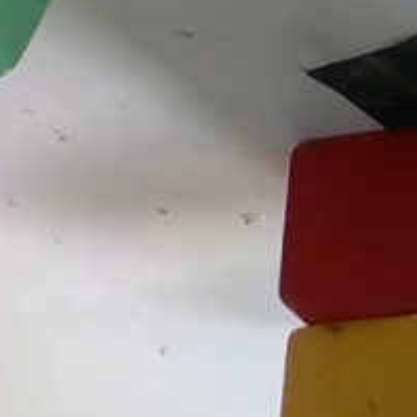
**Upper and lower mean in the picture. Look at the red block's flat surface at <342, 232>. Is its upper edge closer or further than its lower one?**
further

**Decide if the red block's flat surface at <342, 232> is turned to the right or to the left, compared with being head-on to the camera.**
left

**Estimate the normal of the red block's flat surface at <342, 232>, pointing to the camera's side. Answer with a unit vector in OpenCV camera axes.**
(-0.46, -0.45, -0.76)

